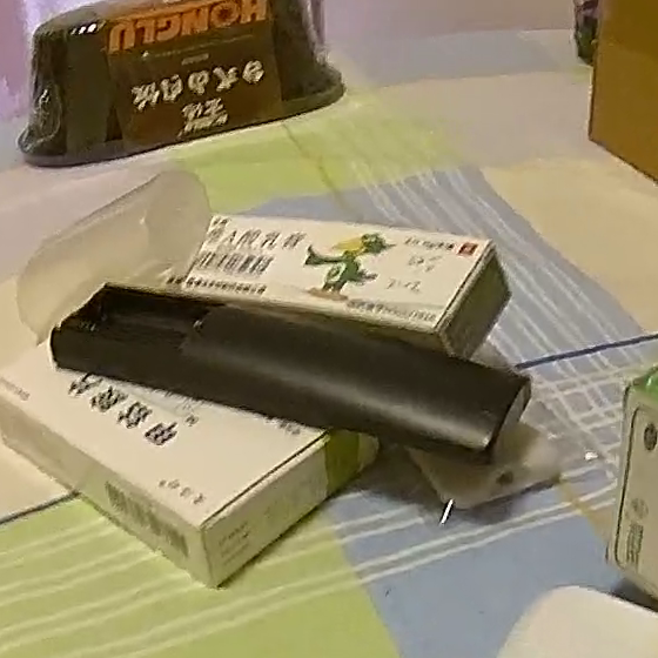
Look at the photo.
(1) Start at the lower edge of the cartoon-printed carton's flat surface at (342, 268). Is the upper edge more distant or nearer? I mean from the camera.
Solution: More distant.
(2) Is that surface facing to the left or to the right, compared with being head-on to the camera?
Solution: Left.
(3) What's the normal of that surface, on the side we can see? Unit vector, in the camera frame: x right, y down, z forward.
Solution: x=-0.41, y=-0.64, z=-0.65
